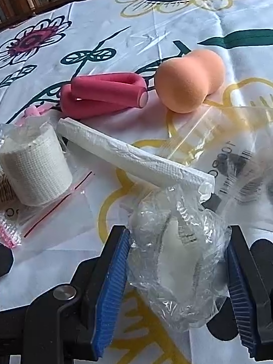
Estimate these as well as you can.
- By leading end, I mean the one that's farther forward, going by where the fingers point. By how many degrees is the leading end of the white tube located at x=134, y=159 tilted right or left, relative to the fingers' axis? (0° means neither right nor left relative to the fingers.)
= 51° left
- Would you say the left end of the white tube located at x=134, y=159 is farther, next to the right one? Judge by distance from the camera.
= yes
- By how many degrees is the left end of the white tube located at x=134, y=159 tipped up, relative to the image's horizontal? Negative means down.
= 23
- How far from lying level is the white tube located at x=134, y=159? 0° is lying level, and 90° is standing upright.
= 4°
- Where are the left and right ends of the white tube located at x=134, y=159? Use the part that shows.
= x=57, y=125 and x=212, y=192
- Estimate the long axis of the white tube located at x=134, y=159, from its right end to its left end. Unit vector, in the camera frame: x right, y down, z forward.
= x=-0.69, y=-0.34, z=0.64
